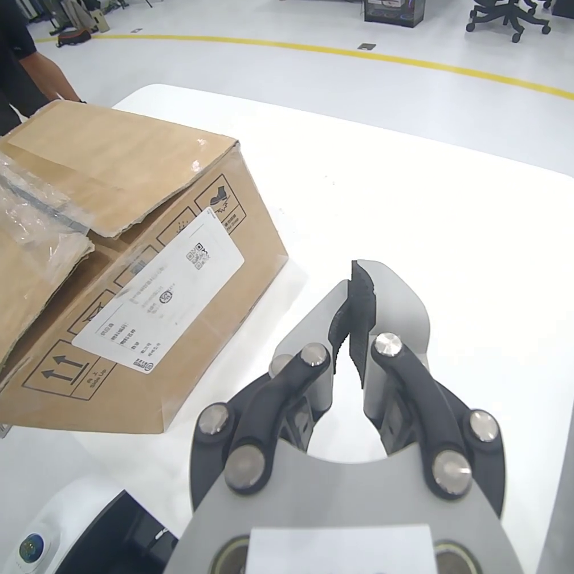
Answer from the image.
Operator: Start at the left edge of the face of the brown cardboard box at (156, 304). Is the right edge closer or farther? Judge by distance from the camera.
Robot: Farther
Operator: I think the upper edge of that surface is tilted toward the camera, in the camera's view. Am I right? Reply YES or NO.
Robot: YES
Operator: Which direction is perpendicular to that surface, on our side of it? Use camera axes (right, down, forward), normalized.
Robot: (0.79, 0.40, -0.48)
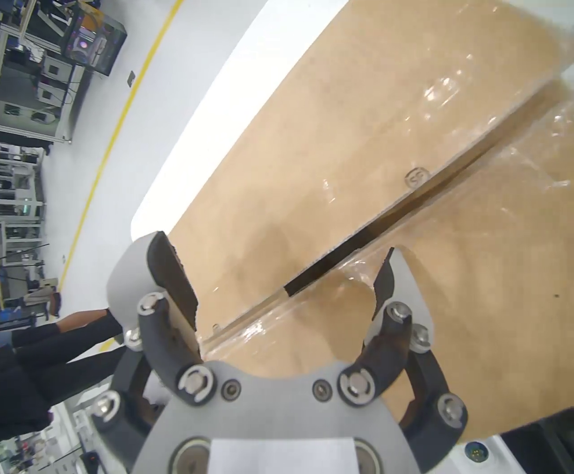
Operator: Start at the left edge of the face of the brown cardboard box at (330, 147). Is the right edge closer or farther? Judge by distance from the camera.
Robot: Closer
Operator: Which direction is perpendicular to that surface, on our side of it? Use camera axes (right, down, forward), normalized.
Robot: (-0.51, 0.04, -0.86)
